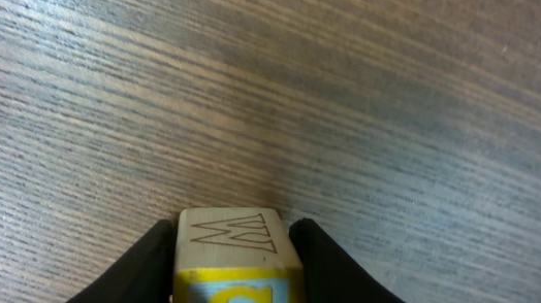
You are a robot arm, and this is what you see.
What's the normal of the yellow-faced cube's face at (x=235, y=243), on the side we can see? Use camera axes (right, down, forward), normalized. (0.06, -0.97, -0.24)
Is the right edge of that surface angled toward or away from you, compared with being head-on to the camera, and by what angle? Away by 5°.
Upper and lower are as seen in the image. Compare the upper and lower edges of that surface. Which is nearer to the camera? Lower.
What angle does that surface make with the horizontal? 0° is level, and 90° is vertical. 89°.
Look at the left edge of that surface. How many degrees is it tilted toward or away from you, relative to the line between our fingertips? Toward by 2°.
